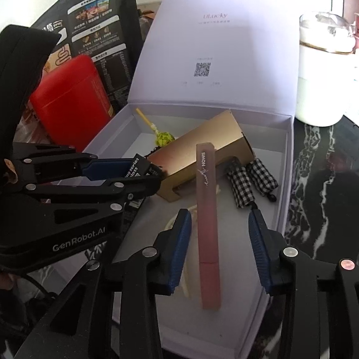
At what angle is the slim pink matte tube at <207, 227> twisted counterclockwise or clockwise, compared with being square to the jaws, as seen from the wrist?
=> 3° CCW
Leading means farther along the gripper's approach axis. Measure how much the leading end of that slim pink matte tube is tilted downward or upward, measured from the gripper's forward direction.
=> 59° up
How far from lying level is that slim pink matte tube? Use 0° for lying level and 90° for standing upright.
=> 26°
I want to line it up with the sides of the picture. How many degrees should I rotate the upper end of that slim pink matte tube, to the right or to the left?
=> turn it 2° right
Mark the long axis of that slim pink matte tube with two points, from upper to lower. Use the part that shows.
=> <205, 143> and <211, 309>
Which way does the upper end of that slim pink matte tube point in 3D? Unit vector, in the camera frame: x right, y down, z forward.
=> (0.01, -0.98, 0.19)
